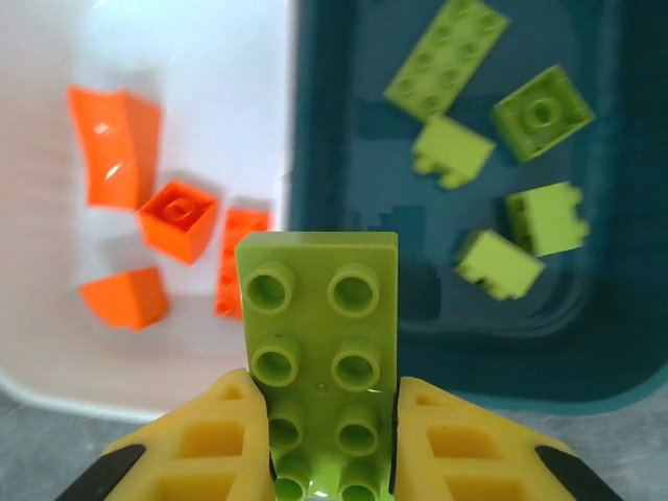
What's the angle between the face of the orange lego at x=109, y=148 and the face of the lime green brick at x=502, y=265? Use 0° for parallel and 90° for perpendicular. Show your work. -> Normal (right, down, forward): [-0.10, 0.38, -0.92]
Other normal: [-0.15, 0.06, -0.99]
Result: 19°
